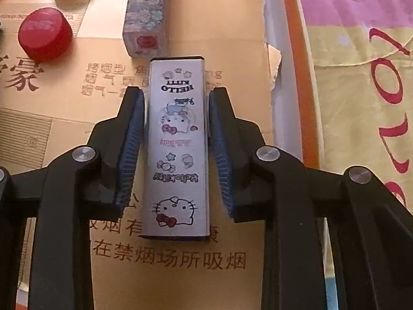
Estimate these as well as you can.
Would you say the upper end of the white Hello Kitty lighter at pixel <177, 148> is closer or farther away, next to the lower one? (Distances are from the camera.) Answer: farther away
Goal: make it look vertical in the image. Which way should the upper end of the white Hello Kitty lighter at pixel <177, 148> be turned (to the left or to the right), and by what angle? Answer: turn it 1 degree right
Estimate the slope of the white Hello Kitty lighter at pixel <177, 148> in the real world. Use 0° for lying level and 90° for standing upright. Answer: 0 degrees
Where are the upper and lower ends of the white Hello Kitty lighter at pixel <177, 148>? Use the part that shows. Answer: <175, 56> and <178, 239>
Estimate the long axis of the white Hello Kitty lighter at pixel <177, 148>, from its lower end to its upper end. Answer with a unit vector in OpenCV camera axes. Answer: (-0.06, -0.97, 0.24)
